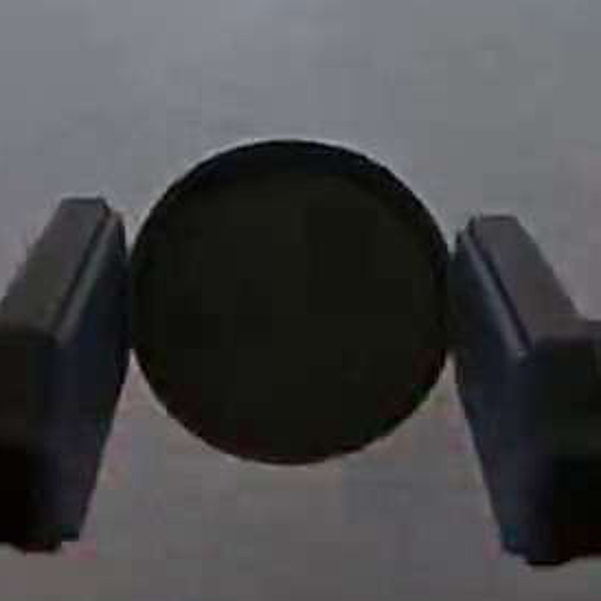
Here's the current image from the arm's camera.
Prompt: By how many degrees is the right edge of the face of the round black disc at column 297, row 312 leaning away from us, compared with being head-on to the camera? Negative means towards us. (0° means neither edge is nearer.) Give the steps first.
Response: Normal (right, down, forward): [-0.08, 0.11, -0.99]
Result: -5

